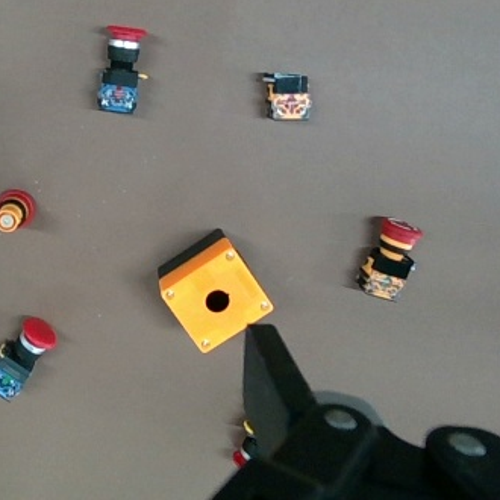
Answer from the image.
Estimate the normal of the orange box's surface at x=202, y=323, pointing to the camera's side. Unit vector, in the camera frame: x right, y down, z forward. (0.20, 0.32, -0.92)
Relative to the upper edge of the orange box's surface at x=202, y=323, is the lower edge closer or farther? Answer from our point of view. farther
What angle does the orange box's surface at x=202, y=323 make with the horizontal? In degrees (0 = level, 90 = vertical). 1 degree
